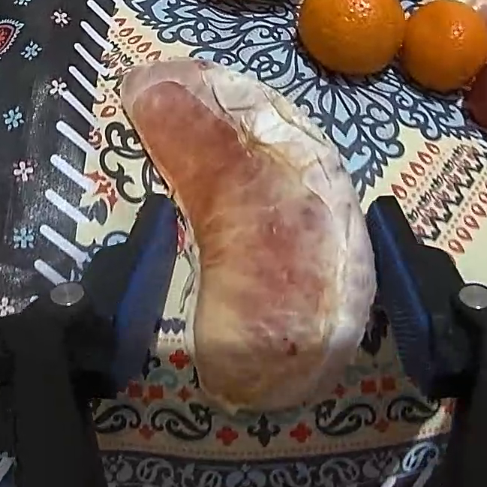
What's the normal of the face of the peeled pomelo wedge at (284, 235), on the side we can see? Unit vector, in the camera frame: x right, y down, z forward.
x=-0.22, y=-0.15, z=-0.96
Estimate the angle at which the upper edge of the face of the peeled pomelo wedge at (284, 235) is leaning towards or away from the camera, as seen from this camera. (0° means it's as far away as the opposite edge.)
Away from the camera by 9 deg.
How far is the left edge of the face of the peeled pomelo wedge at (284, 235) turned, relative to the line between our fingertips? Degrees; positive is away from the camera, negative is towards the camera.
10
